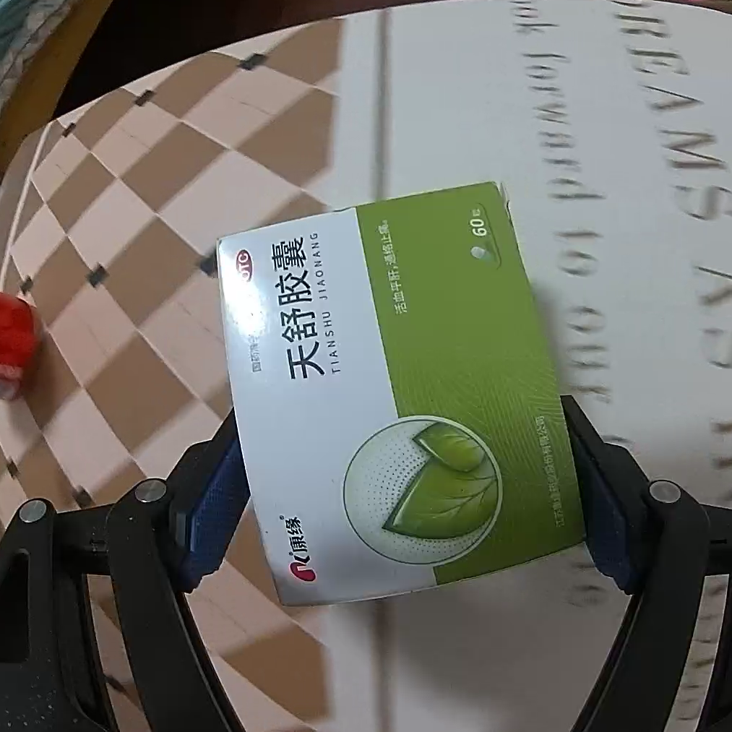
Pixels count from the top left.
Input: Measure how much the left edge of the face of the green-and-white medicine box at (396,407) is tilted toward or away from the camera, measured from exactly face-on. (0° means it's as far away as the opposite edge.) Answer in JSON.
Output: {"direction": "away", "degrees": 2}
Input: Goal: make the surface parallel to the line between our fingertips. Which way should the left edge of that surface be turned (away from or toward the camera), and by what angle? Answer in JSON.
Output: {"turn": "toward", "degrees": 1}
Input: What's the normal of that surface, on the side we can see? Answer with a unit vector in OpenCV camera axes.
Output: (-0.11, -0.09, -0.99)
